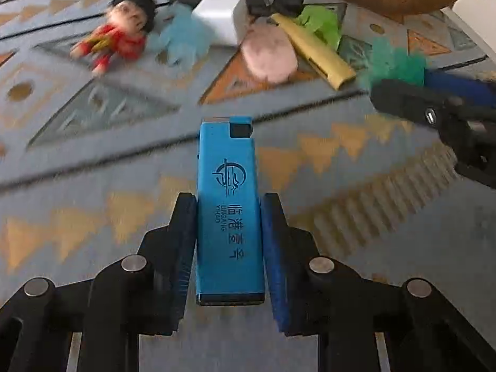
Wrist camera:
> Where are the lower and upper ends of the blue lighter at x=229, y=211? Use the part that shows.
x=231, y=305 and x=227, y=116
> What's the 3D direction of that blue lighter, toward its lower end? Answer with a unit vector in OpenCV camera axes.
x=0.06, y=0.87, z=-0.48
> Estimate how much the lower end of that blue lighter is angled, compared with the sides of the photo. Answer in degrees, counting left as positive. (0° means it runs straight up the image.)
-1
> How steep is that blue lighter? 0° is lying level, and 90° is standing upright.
2°
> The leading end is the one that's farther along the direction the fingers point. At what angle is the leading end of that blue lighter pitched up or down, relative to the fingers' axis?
up by 34°
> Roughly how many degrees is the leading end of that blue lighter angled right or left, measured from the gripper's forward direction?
left by 1°
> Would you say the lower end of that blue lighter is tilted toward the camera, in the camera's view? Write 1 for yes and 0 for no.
1
